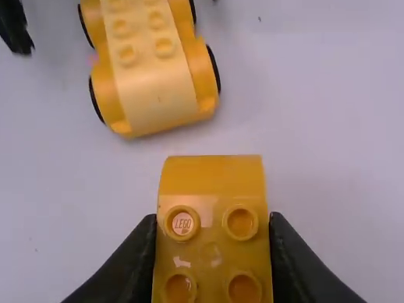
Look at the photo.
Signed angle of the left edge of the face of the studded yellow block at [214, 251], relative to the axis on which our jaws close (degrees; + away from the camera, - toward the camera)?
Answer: 1
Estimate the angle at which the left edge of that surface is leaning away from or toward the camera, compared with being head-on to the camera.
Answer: Away by 1°.
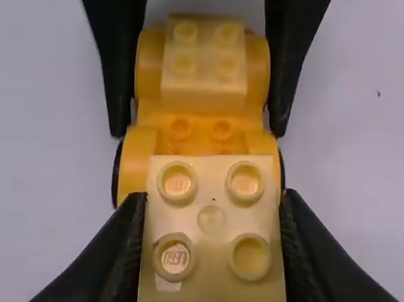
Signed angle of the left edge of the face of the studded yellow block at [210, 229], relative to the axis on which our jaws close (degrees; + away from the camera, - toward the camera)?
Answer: -2
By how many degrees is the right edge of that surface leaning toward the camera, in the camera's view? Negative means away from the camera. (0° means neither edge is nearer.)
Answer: -1
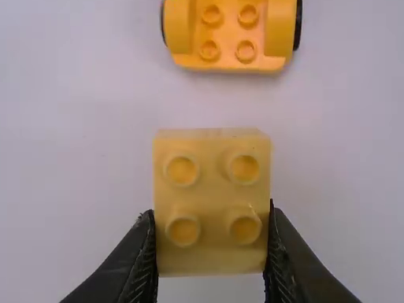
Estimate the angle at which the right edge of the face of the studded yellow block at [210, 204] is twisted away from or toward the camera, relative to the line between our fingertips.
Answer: Away by 1°.
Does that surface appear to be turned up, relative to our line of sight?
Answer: No.
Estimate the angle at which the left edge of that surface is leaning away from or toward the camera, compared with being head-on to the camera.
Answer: Toward by 2°.
